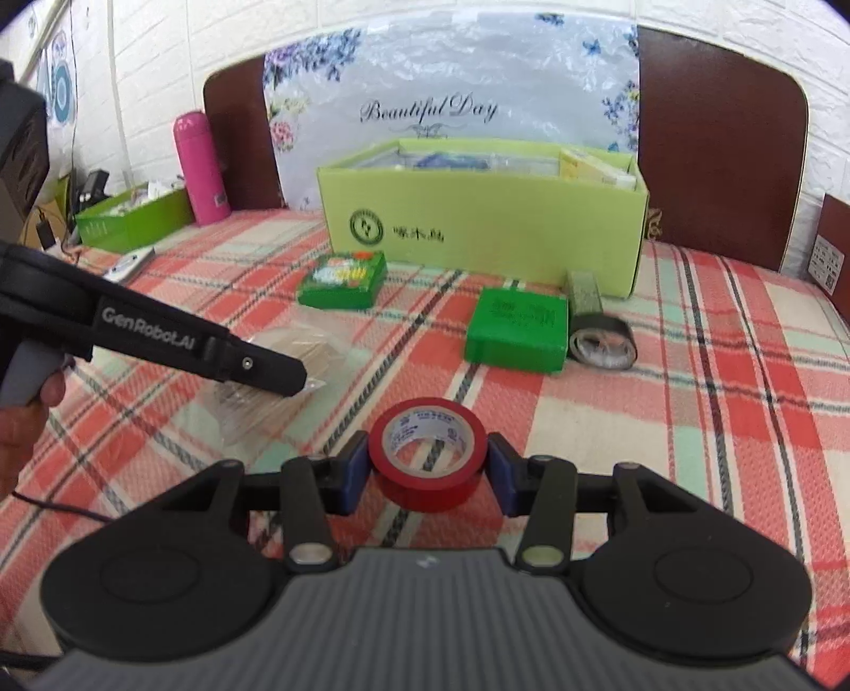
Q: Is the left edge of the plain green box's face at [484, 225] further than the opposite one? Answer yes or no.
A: yes
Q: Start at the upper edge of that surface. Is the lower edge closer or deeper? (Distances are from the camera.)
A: deeper
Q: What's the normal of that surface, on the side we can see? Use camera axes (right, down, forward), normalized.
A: x=-0.41, y=0.61, z=-0.68
